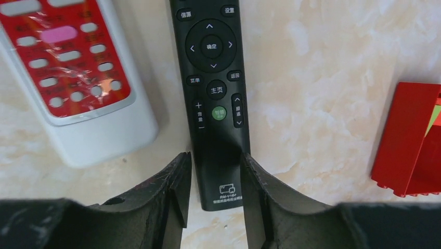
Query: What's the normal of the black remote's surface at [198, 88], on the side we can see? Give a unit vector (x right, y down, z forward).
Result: [0.19, 0.23, -0.95]
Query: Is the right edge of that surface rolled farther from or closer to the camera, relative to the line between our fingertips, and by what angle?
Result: 11 deg farther
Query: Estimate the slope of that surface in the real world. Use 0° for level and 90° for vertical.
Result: 7 deg
